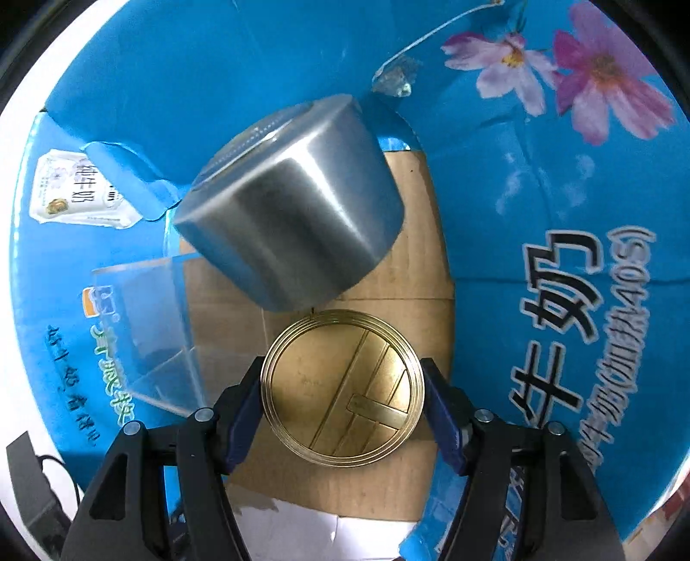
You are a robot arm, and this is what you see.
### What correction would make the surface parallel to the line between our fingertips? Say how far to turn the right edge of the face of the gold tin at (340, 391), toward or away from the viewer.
Turn it away from the viewer by 5°.

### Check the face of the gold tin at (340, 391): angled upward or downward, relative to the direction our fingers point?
Upward.

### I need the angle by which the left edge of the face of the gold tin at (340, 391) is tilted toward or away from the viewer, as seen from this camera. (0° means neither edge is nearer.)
Away from the viewer by 4°.

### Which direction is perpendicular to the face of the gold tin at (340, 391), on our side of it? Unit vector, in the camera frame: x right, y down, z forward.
[-0.05, -0.18, -0.98]

